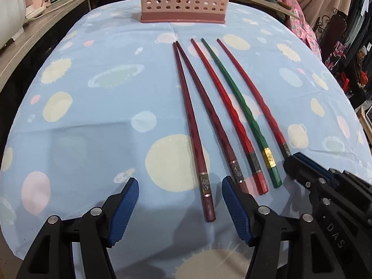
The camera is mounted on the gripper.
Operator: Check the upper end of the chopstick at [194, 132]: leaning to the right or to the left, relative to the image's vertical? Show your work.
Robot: Ends: upper [173, 42]; lower [211, 221]
Result: Left.
